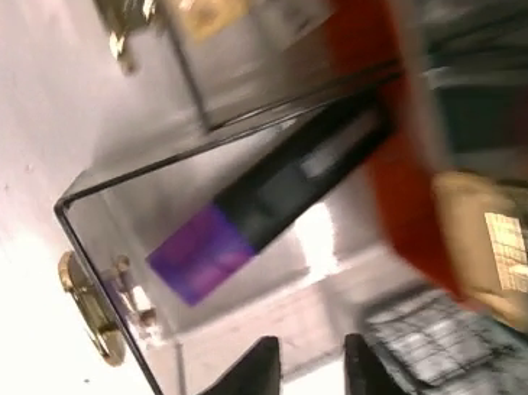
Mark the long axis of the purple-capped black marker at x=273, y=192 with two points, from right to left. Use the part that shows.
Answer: x=381, y=100 and x=167, y=284
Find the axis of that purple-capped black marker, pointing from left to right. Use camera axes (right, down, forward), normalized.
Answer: x=0.75, y=-0.64, z=0.15
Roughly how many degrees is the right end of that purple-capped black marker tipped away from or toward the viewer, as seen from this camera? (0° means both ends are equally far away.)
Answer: Away by 10 deg
